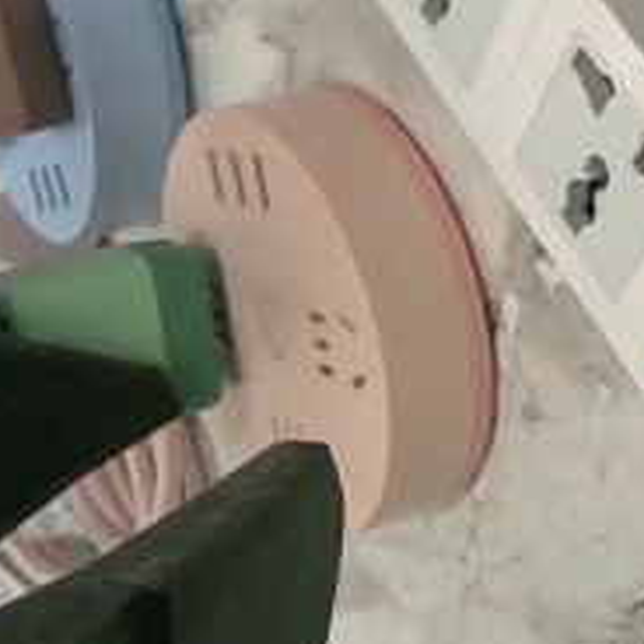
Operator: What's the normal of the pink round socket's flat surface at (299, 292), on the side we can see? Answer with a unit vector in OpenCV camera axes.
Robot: (-0.87, 0.25, -0.43)
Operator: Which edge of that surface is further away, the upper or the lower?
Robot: the lower edge
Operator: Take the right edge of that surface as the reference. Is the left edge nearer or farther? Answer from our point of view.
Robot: farther
